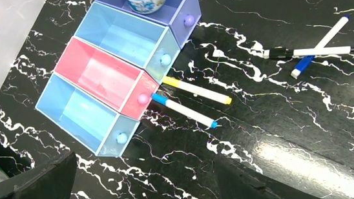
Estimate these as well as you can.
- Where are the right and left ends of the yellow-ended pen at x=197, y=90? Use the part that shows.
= x=231, y=101 and x=163, y=79
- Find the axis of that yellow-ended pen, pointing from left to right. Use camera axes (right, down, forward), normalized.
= [0.89, 0.32, -0.32]
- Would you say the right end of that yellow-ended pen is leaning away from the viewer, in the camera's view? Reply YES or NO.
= NO
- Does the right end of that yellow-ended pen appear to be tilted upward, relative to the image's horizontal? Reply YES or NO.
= NO
